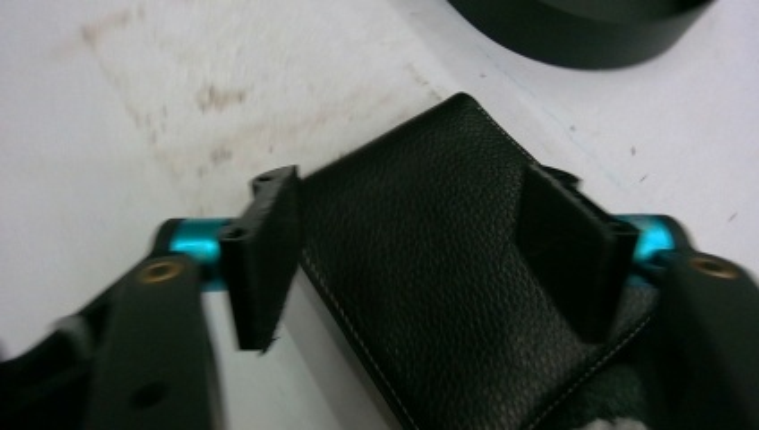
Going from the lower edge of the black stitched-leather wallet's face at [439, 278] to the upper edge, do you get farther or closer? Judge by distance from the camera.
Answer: Farther.
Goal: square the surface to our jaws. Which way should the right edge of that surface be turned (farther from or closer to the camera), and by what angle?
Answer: Turn it closer to the camera by 2°.
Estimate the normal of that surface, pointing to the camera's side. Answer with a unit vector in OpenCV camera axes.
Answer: [0.05, -0.40, -0.92]
